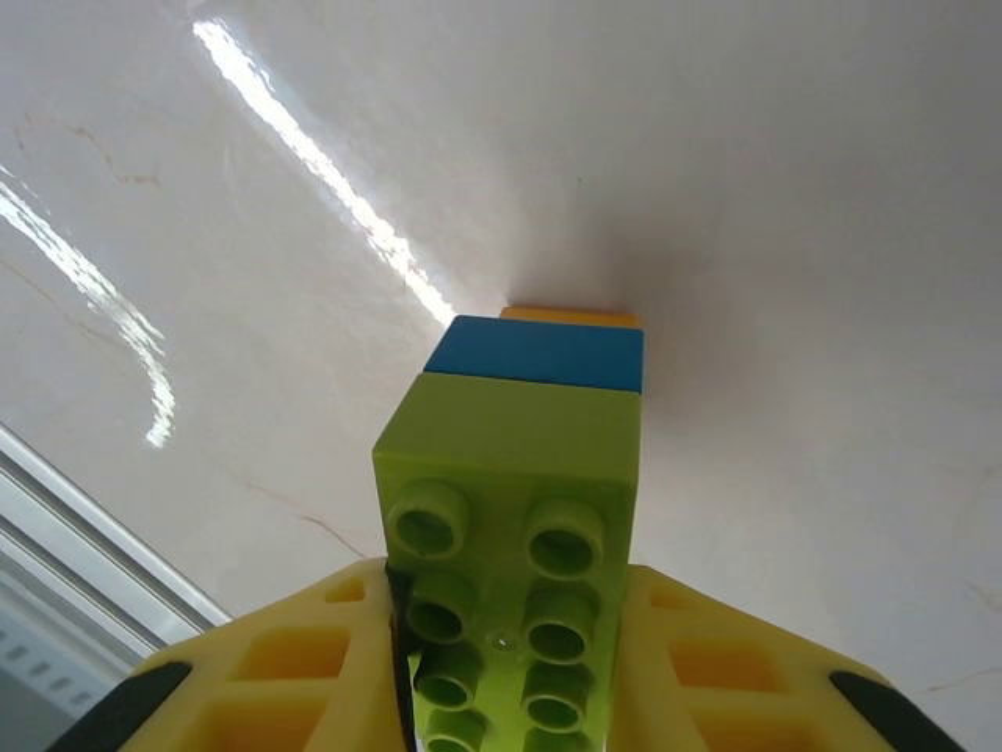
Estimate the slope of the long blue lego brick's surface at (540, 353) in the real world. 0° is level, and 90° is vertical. 89°.
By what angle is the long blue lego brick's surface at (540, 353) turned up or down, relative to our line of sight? Up by 64°.
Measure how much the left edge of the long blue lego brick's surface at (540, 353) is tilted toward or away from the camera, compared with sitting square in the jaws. Toward by 1°.
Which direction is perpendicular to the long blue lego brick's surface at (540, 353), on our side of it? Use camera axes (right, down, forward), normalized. [0.02, -0.88, -0.48]
